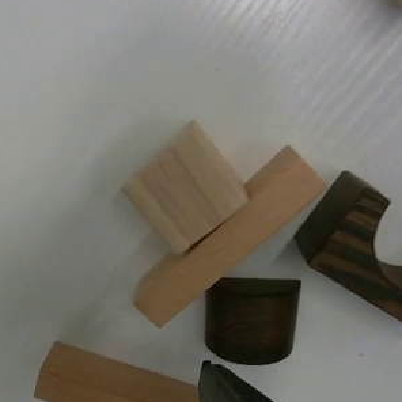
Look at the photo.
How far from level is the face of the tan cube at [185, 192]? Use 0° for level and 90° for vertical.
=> 0°
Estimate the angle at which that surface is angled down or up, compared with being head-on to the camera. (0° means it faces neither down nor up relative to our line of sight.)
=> 12° down
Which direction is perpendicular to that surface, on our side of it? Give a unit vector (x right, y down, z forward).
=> x=0.00, y=0.23, z=-0.97
